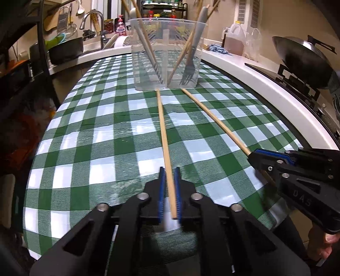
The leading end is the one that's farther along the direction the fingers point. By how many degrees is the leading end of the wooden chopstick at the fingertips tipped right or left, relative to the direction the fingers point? 8° left
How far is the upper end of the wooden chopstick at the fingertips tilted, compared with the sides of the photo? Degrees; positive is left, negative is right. 8
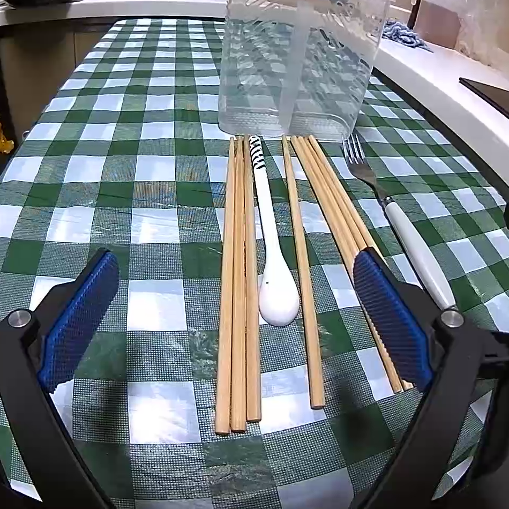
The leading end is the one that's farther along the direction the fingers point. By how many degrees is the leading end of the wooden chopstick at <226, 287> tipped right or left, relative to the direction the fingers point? 1° right
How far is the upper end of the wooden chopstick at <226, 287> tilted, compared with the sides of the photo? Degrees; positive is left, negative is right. -2
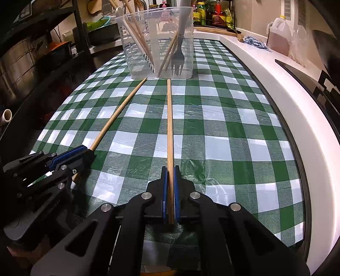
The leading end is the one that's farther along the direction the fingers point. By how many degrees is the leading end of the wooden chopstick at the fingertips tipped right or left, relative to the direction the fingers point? 1° left
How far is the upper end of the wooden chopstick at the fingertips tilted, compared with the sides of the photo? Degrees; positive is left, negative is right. 1
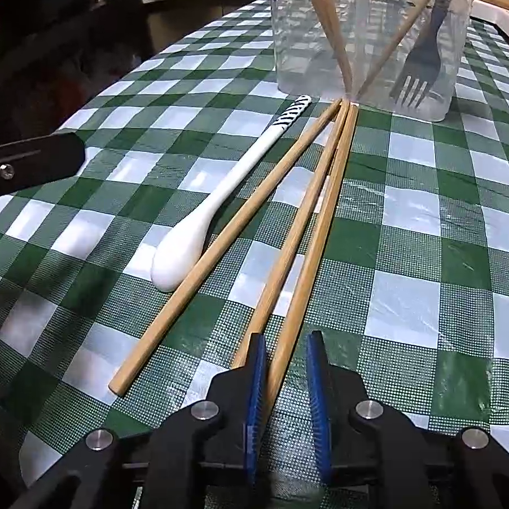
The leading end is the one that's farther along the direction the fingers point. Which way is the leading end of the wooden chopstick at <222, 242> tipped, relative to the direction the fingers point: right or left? Right
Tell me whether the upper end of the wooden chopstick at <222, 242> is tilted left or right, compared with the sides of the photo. Right
